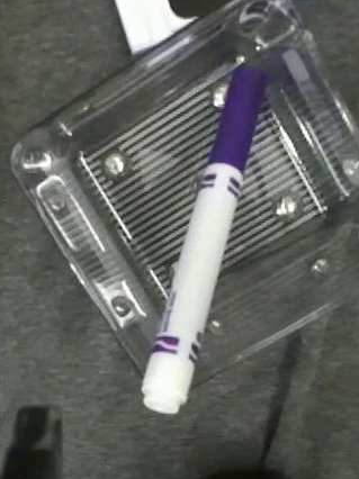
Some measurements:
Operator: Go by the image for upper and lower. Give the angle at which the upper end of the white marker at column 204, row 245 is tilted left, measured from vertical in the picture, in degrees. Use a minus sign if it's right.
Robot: -16
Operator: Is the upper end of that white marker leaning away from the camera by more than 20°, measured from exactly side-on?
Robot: Yes.
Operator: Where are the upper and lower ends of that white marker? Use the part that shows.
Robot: column 254, row 67 and column 157, row 412
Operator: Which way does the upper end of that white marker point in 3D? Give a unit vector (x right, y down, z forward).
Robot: [0.25, -0.84, 0.48]
